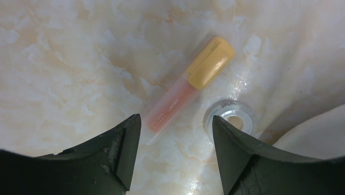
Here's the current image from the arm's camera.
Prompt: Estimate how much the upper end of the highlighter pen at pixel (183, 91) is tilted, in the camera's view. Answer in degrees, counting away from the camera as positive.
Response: -13

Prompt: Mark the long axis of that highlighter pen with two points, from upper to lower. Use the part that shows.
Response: (229, 43) and (140, 138)

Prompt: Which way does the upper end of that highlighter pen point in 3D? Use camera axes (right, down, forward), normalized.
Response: x=0.66, y=-0.71, z=-0.26

